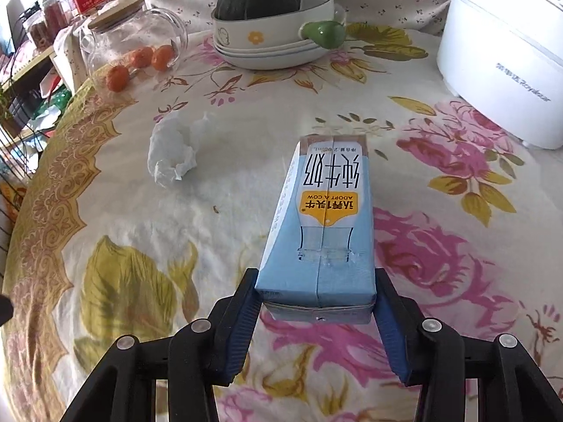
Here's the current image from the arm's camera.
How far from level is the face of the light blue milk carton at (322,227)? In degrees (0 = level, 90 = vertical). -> 9 degrees
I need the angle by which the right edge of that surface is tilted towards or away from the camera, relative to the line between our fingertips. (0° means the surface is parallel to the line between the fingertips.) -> towards by 6 degrees
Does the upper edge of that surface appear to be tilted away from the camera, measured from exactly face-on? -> yes
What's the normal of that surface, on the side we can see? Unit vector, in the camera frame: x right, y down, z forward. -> [-0.20, -0.58, -0.79]
